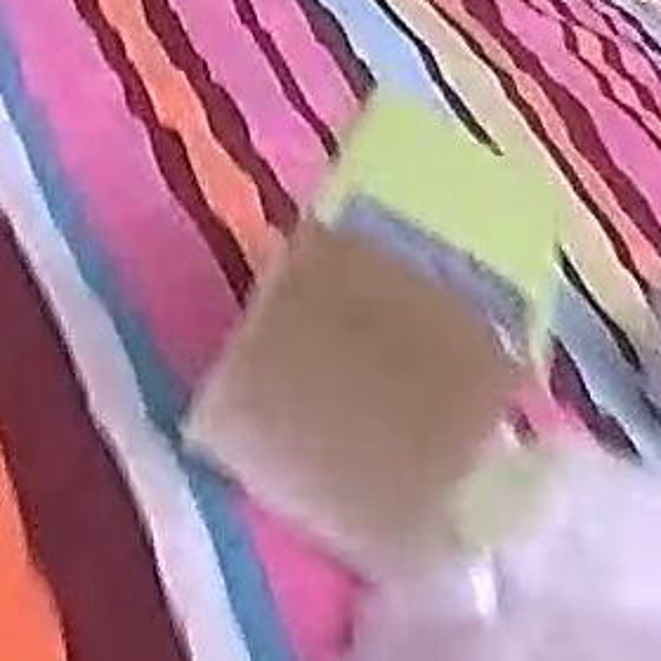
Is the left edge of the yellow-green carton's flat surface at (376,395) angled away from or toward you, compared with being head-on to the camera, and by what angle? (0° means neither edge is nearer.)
away by 14°
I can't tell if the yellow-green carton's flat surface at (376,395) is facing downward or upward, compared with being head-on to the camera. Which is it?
down
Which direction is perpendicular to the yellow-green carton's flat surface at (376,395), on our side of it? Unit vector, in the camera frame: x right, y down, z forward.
(-0.24, 0.33, -0.91)
